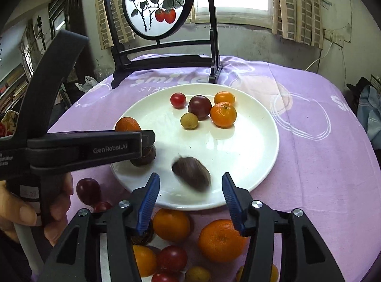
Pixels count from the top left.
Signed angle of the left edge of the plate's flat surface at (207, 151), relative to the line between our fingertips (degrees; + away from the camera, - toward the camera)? 7
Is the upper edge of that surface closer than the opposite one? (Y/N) N
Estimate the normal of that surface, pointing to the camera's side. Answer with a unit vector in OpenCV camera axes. [-0.12, -0.68, -0.72]
